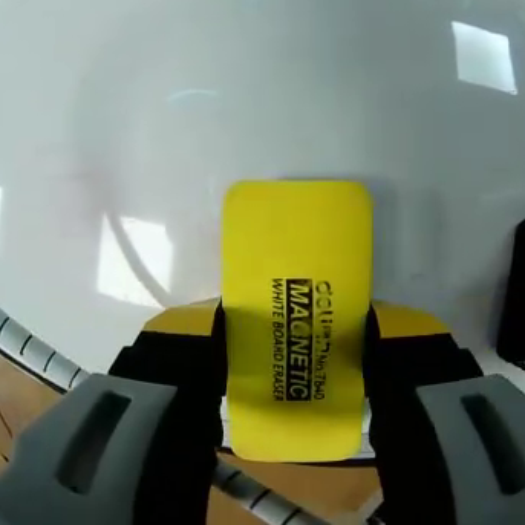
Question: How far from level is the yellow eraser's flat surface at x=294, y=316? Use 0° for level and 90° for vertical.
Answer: 2°

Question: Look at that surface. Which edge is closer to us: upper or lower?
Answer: upper

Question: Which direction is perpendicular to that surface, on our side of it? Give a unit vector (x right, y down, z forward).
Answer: [-0.09, 0.07, -0.99]

